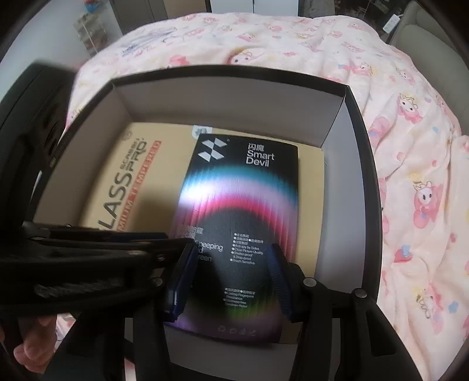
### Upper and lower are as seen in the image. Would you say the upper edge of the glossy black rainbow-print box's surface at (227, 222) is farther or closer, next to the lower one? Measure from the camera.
farther

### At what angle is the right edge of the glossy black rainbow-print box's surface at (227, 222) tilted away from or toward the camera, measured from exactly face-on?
toward by 4°

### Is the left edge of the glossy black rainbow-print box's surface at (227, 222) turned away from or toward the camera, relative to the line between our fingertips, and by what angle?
away by 3°

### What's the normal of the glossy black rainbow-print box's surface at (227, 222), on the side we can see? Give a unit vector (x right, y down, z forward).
x=-0.04, y=-0.42, z=-0.91

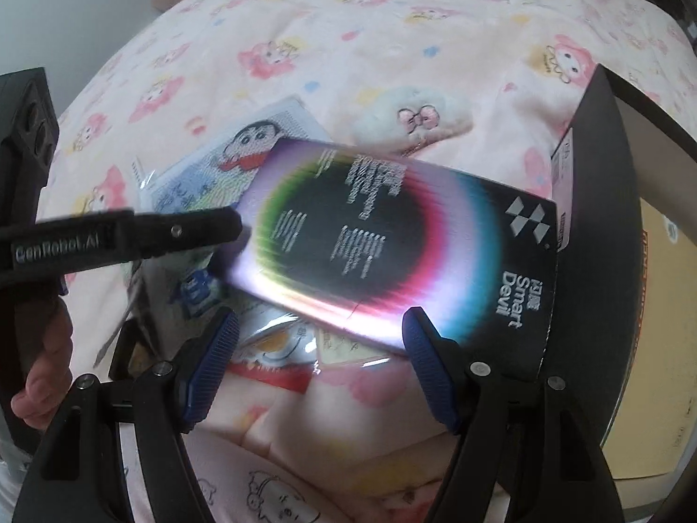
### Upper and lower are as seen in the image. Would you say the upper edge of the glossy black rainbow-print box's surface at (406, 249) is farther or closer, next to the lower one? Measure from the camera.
farther

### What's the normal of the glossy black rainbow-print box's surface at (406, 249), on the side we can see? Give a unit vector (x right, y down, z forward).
x=-0.14, y=-0.31, z=-0.94

